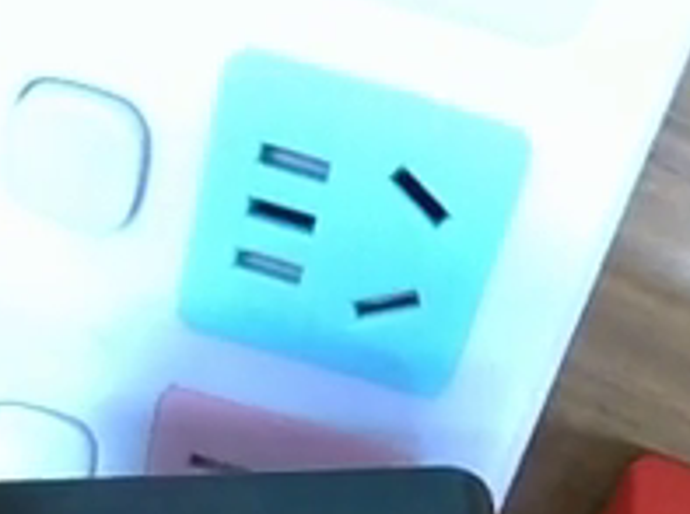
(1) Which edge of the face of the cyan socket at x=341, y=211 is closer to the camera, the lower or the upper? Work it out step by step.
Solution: Normal (right, down, forward): x=-0.12, y=0.42, z=-0.90
Result: upper
